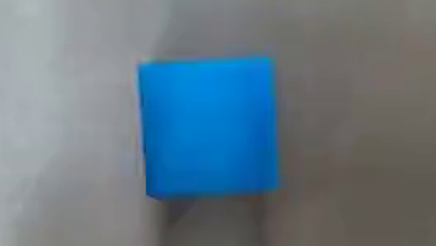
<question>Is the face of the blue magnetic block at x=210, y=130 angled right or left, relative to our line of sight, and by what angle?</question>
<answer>right by 2 degrees</answer>
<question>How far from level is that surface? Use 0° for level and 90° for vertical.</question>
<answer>2 degrees</answer>
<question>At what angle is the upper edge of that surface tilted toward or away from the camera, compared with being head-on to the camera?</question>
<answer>toward by 4 degrees</answer>
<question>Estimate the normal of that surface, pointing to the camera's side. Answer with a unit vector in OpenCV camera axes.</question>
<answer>x=0.05, y=0.05, z=-1.00</answer>
